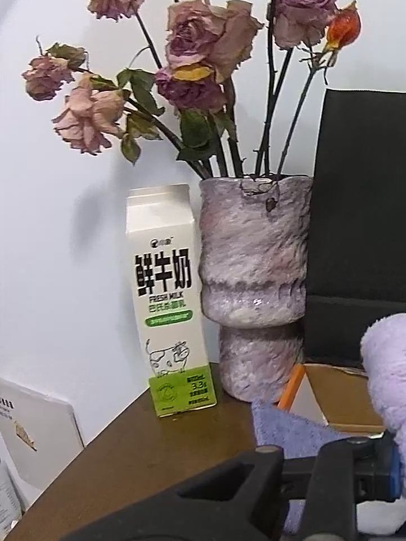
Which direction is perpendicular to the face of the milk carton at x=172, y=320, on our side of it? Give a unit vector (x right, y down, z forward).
(0.13, 0.18, -0.97)
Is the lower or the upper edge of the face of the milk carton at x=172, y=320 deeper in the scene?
the lower edge
